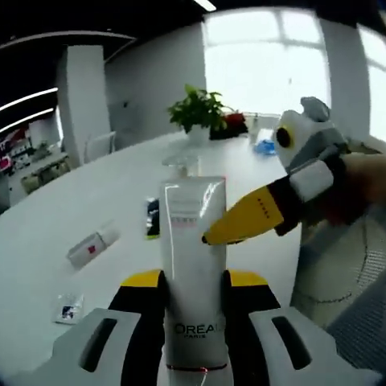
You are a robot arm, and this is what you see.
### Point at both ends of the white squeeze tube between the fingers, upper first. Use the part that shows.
column 186, row 177 and column 197, row 370

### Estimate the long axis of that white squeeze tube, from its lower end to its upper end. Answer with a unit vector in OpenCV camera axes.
[-0.06, -0.96, 0.26]

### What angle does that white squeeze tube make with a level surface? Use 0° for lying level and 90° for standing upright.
46°

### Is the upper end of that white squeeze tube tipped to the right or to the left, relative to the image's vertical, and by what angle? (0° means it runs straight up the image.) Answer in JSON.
{"direction": "left", "degrees": 3}

